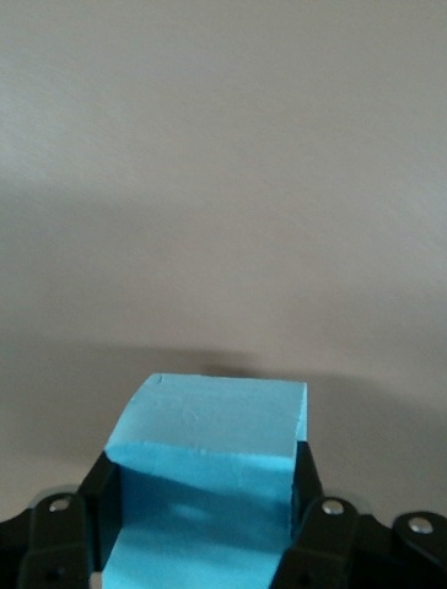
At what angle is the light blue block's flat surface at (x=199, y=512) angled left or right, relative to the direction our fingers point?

8° left

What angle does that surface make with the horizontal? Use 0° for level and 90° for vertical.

5°

